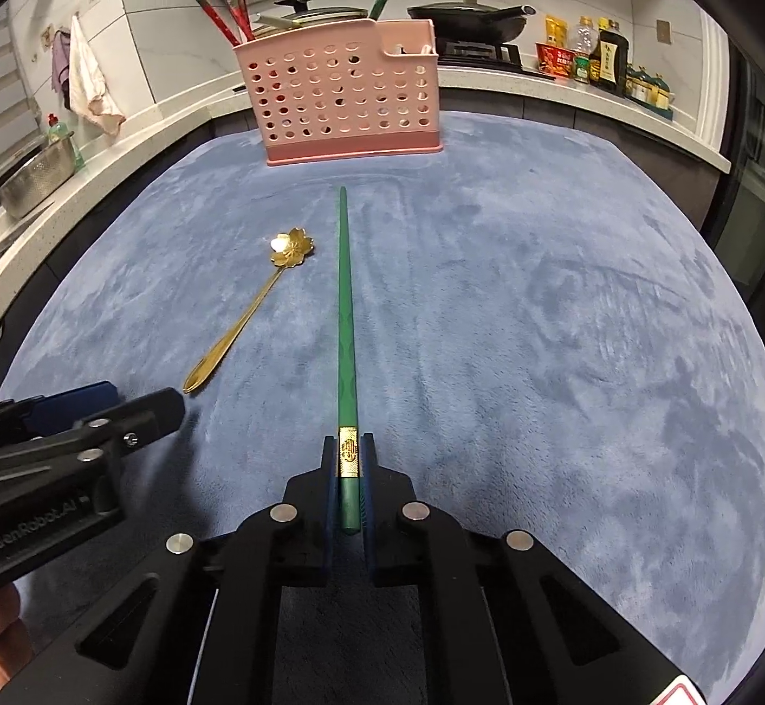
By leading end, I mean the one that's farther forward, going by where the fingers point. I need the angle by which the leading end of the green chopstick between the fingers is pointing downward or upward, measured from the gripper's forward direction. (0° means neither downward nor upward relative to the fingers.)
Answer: 40° upward
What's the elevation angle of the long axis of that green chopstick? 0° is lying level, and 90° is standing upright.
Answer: 2°
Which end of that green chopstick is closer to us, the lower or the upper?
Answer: the lower end
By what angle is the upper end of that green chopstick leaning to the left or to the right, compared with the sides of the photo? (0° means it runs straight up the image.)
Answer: 1° to the left
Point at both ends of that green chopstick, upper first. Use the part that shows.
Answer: x=343, y=186 and x=350, y=533
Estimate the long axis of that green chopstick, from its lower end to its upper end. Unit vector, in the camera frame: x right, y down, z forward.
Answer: [-0.08, -0.79, 0.61]
